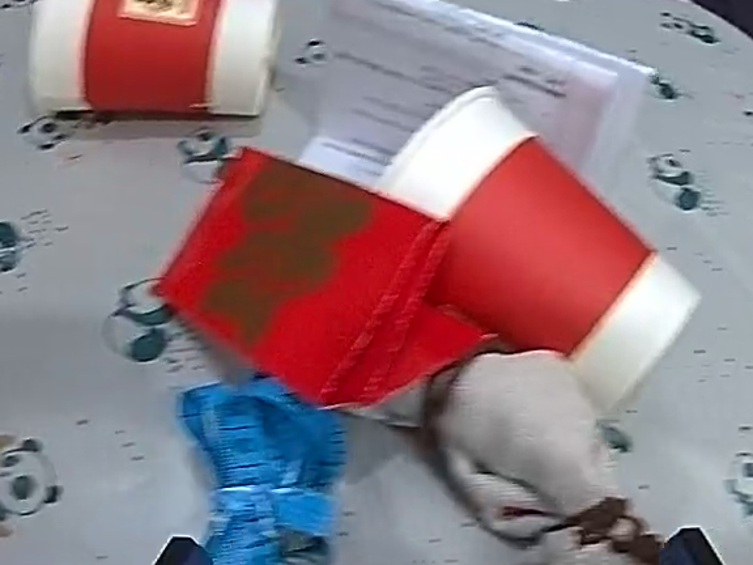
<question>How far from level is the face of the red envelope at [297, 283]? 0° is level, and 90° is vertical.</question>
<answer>45 deg.</answer>
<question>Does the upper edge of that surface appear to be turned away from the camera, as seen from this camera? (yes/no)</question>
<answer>Yes.</answer>
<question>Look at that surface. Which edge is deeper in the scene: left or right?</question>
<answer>Left.</answer>
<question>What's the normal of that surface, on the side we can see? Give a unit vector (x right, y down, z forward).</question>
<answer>[-0.60, -0.39, -0.70]</answer>
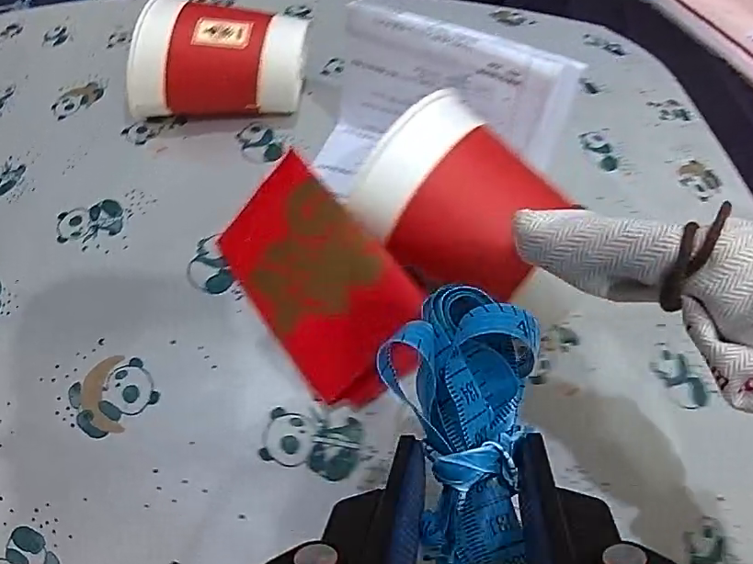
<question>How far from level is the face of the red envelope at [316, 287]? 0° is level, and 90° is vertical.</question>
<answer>50 deg.</answer>
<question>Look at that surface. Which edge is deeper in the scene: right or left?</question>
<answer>Left.</answer>
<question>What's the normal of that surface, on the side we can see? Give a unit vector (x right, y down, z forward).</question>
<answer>[-0.57, -0.07, -0.82]</answer>
